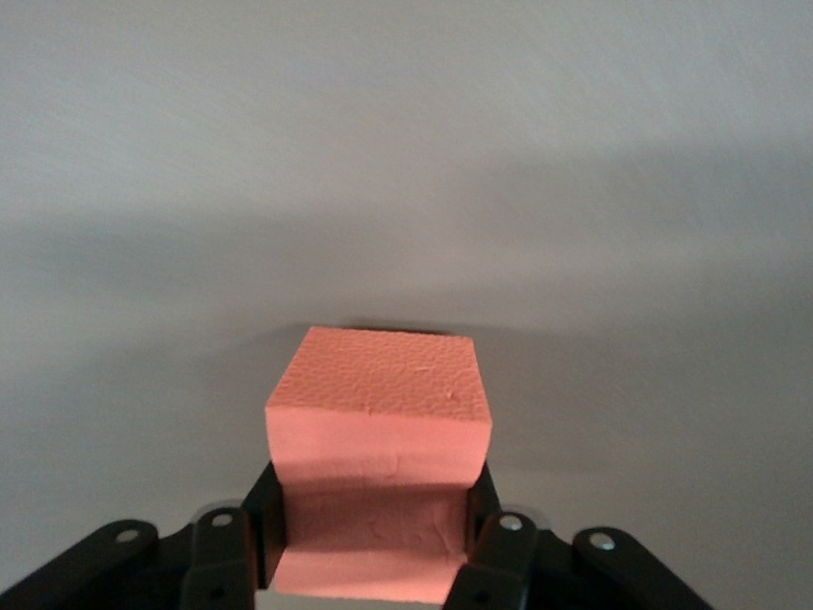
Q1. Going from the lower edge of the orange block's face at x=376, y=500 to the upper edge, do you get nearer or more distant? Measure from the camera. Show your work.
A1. Normal (right, down, forward): (-0.03, 0.32, -0.95)
Result: Nearer.

